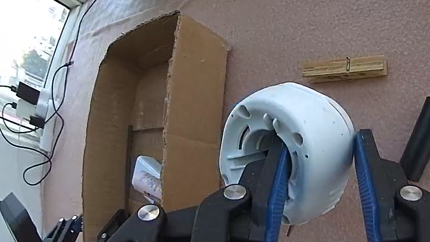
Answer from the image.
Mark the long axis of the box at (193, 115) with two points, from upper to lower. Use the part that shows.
(208, 18) and (188, 212)
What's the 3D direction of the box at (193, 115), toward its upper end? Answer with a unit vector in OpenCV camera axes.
(0.09, -0.97, 0.22)
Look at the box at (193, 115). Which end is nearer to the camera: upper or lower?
the lower end
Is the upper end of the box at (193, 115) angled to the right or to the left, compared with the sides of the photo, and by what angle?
to the right by 6°
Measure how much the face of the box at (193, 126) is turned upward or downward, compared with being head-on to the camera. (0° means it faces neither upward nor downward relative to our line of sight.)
upward by 5°
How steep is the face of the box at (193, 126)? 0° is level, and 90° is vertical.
87°
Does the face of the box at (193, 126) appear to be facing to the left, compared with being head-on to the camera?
no
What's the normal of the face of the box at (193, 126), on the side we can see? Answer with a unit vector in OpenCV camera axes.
(0.77, -0.08, -0.64)
